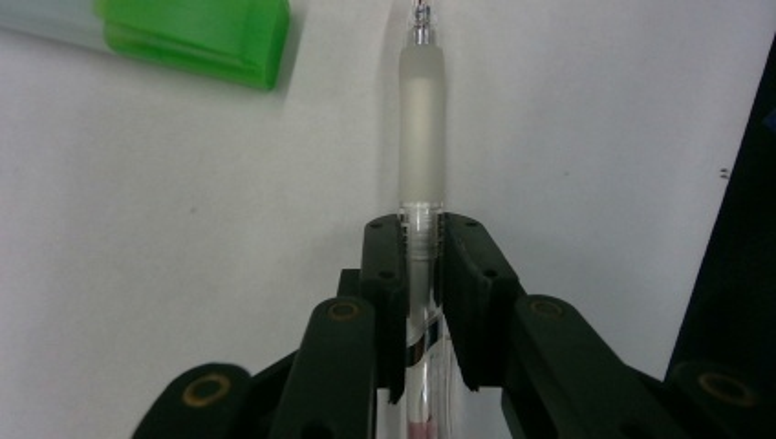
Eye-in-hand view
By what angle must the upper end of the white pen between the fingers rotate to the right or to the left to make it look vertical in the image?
Turn it right by 1 deg.
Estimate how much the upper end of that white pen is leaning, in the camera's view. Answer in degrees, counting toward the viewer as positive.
-1
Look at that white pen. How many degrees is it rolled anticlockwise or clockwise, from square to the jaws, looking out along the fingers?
Anticlockwise by 1 deg.
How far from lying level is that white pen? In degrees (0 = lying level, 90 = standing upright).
4 deg.
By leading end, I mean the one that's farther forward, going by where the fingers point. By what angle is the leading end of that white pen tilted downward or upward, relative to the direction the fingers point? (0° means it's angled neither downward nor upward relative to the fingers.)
Up by 71 deg.
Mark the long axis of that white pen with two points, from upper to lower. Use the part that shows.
[418, 0] and [424, 438]
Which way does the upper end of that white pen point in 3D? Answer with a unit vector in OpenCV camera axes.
(-0.01, -1.00, 0.02)
